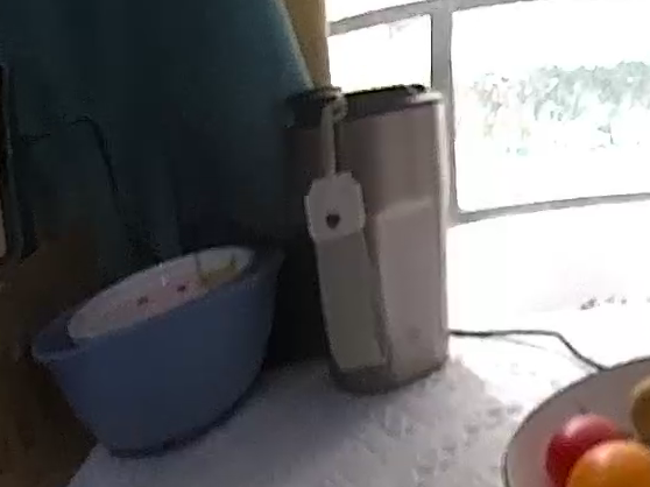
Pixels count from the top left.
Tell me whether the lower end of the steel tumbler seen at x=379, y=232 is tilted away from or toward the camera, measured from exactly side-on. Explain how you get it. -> Ends: lower x=404, y=387; upper x=368, y=79
Axis, upper to lower (right, down, forward): (0.22, 0.96, 0.17)
Result: Away from the camera
